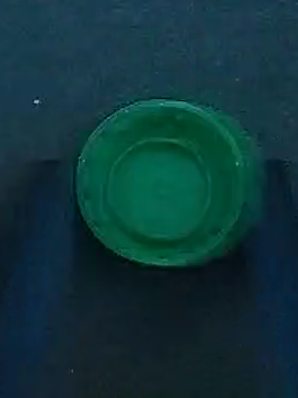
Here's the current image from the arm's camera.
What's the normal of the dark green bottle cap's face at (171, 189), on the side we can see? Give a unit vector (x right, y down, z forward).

(-0.04, 0.02, -1.00)

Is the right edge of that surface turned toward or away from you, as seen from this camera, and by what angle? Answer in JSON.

{"direction": "none", "degrees": 0}

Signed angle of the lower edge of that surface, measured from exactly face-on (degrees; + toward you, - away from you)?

0

